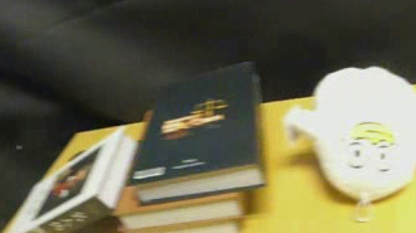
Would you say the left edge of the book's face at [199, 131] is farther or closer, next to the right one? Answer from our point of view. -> Farther
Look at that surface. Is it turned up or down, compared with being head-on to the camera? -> Up
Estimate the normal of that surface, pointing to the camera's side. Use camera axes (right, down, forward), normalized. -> (-0.32, -0.82, -0.48)
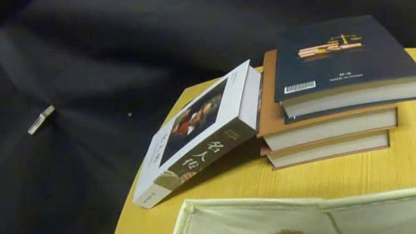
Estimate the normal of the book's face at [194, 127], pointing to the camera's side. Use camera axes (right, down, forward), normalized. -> (-0.75, -0.56, -0.35)
